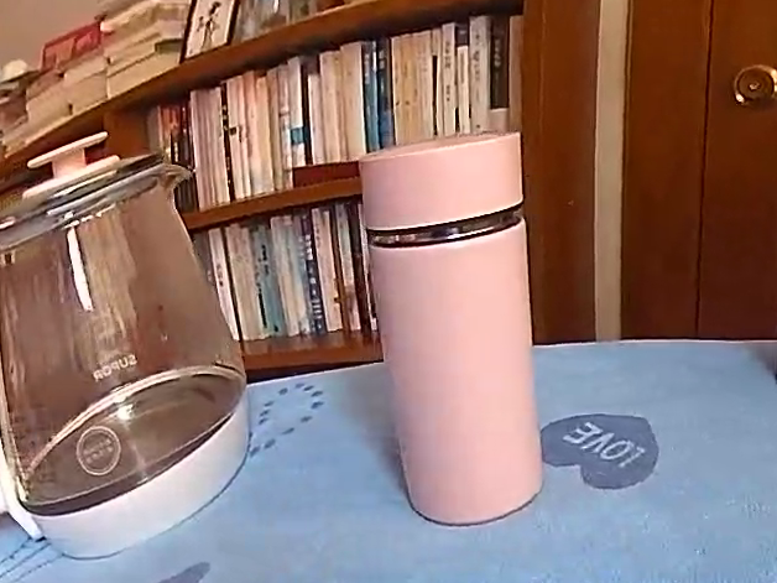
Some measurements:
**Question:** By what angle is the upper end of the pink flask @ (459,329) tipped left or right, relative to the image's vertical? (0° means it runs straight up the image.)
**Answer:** left by 7°

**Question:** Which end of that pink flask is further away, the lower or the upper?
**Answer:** lower

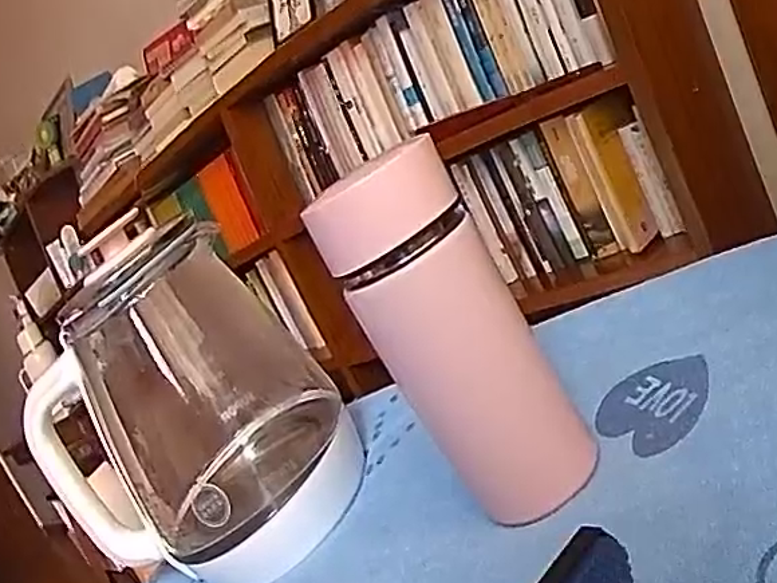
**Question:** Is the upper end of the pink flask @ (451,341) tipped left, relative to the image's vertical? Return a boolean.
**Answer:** true

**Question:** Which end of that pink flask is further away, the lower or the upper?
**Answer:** lower

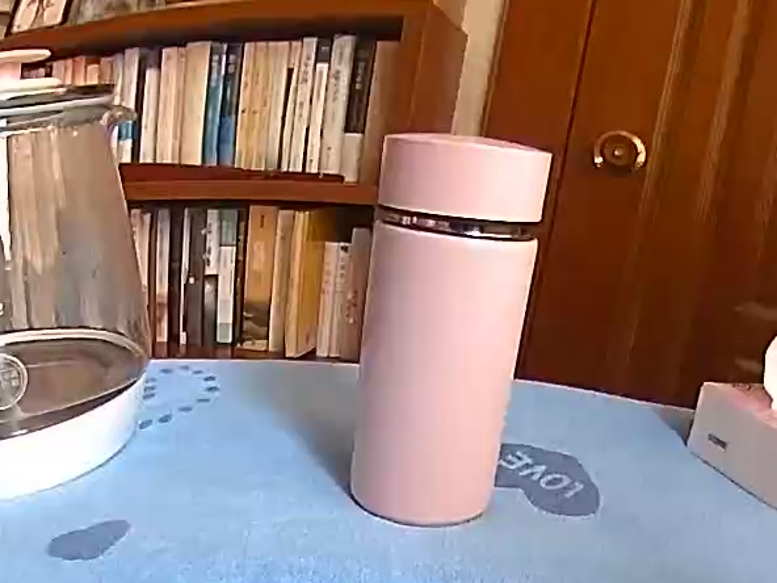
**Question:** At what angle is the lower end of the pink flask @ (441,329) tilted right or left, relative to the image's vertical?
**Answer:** left by 8°

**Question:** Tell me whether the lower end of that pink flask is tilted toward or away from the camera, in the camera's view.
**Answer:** away

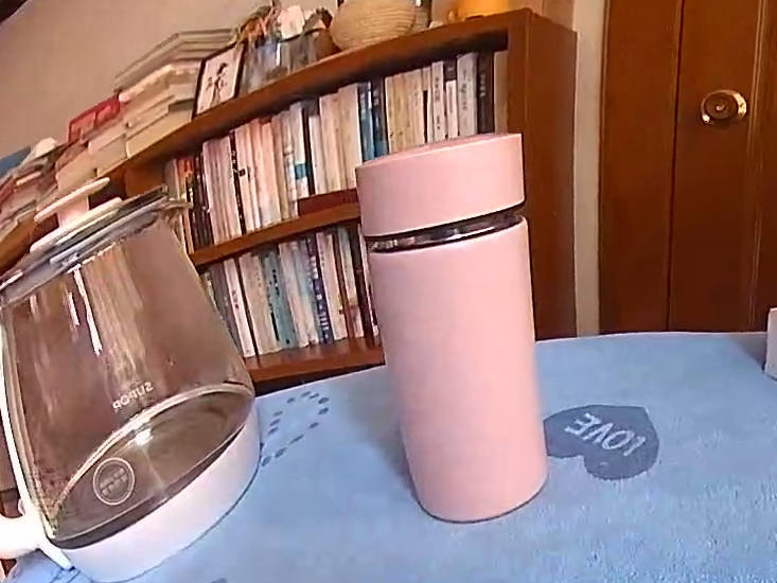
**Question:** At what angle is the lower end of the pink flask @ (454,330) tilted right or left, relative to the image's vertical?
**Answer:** right by 9°

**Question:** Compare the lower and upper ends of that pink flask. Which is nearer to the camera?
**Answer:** upper

